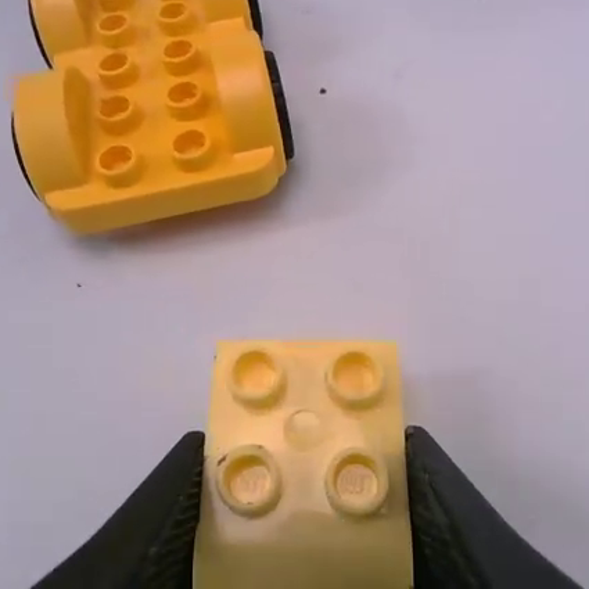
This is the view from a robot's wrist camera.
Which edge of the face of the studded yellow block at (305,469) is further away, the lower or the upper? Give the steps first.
Normal (right, down, forward): x=-0.05, y=-0.45, z=-0.89
Result: The upper edge.
